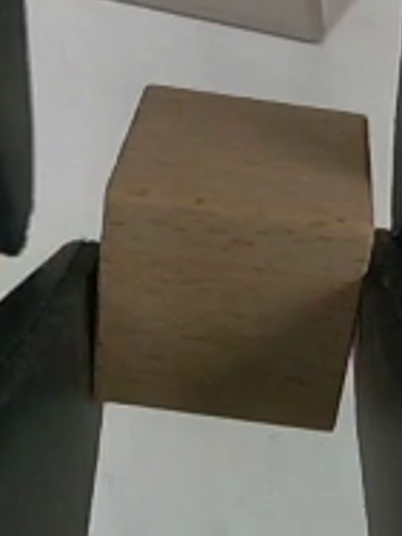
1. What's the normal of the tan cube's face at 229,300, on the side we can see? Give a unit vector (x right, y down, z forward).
[-0.10, 0.53, -0.84]
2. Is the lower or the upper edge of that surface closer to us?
upper
